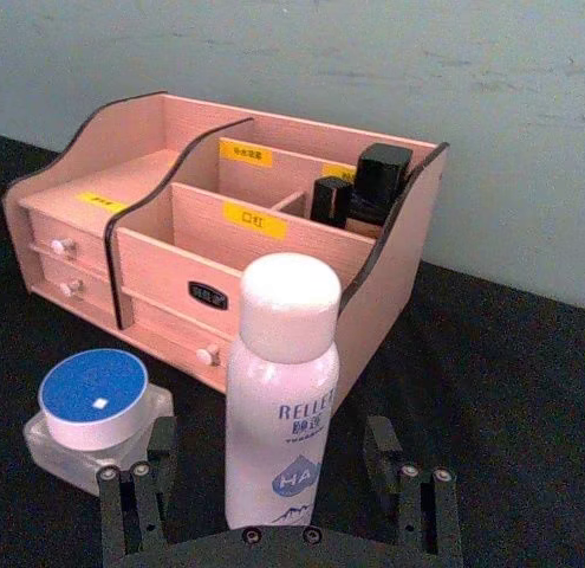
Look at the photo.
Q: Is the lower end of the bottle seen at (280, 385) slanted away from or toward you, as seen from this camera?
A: away
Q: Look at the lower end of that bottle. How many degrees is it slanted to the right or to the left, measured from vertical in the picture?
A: left by 6 degrees
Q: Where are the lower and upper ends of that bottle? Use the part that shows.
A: (266, 533) and (293, 253)
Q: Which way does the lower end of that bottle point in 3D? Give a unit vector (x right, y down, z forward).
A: [-0.09, 0.88, 0.46]
